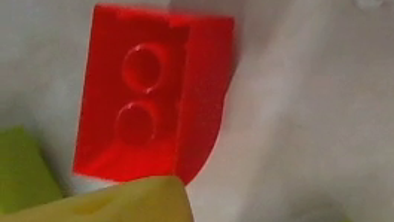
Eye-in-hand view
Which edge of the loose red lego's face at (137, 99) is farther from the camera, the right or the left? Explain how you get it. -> Normal (right, down, forward): [-0.49, 0.15, -0.86]
Result: the left edge
